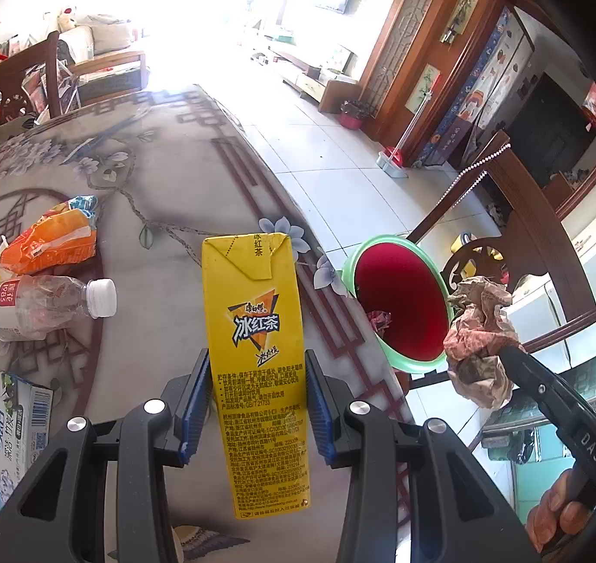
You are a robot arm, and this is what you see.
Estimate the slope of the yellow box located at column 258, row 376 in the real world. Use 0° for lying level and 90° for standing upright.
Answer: 18 degrees
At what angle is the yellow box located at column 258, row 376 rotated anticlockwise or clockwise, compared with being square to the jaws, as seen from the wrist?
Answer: anticlockwise by 6 degrees
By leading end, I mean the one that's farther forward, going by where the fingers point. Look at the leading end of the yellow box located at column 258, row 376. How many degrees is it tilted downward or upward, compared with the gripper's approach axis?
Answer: up by 68 degrees
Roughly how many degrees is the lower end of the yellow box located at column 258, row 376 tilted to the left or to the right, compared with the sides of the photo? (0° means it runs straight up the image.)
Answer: right by 6 degrees
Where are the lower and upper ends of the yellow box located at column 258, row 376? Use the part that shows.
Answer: column 274, row 516 and column 244, row 234
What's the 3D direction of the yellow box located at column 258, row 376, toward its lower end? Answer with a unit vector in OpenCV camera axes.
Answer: [0.12, 0.98, -0.13]
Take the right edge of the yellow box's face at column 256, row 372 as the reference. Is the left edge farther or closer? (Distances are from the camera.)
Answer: closer
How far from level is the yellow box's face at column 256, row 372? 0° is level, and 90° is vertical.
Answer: 18 degrees
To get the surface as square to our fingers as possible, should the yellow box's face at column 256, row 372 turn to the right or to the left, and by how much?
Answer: turn it left by 11 degrees
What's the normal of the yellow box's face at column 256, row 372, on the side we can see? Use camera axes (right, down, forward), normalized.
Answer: [0.34, -0.16, -0.93]
